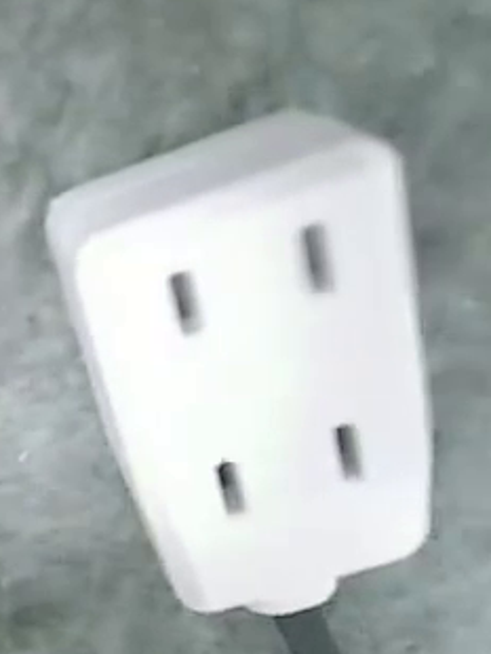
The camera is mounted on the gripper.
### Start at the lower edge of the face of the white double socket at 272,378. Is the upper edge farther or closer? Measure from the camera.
closer

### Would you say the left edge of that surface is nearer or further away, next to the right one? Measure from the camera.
nearer

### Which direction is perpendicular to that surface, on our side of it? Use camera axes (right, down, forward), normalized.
[0.30, 0.35, -0.89]

